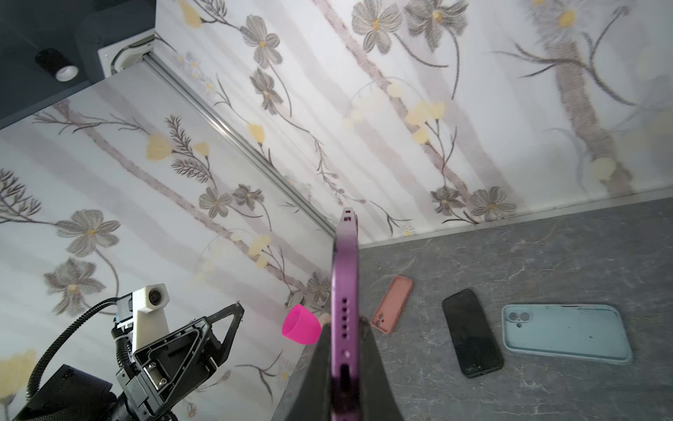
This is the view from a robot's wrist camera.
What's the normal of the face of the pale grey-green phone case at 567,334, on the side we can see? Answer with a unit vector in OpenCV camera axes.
x=-0.70, y=-0.63, z=-0.33
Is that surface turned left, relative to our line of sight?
Yes.
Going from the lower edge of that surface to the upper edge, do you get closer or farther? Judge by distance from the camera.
Farther.
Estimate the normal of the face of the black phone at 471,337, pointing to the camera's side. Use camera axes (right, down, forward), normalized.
x=-0.70, y=-0.63, z=-0.34
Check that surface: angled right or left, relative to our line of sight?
Left.
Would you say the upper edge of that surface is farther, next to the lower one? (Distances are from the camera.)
Yes.
